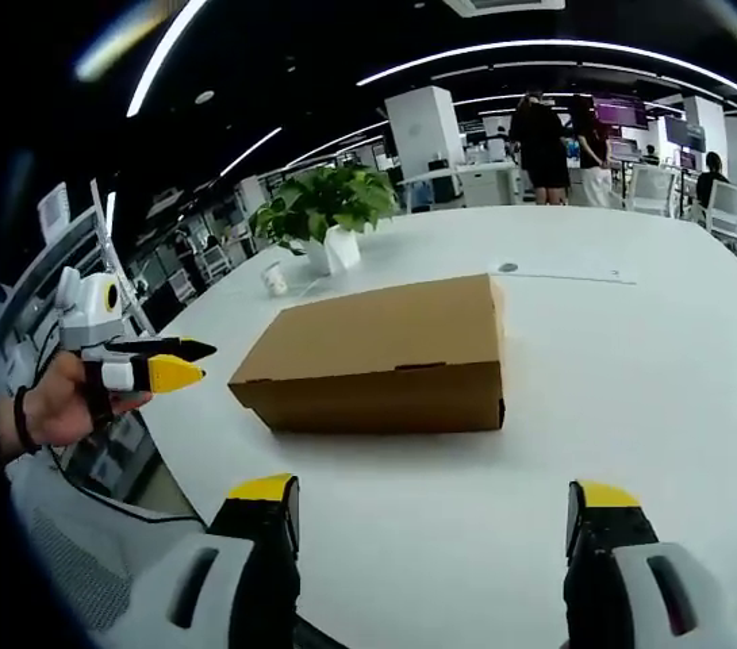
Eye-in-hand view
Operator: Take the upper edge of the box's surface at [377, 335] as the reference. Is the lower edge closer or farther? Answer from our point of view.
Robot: closer
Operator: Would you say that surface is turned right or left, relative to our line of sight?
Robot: left
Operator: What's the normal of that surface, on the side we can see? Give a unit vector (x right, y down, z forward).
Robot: x=-0.33, y=-0.81, z=-0.48
